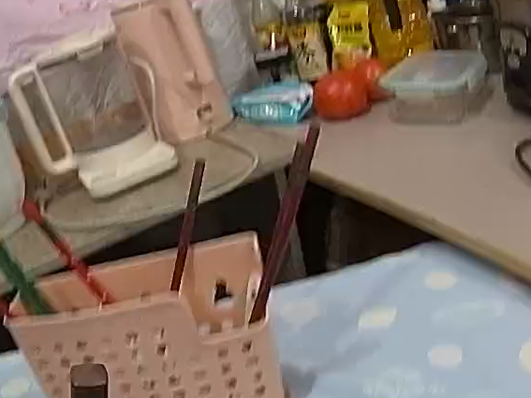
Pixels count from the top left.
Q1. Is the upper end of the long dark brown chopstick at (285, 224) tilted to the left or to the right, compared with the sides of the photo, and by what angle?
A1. right by 17°

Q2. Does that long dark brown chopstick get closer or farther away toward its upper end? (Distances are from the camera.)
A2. closer

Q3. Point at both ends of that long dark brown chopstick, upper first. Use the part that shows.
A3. (313, 122) and (253, 325)

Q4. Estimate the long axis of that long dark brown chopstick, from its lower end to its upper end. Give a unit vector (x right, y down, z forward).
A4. x=0.28, y=-0.95, z=-0.15

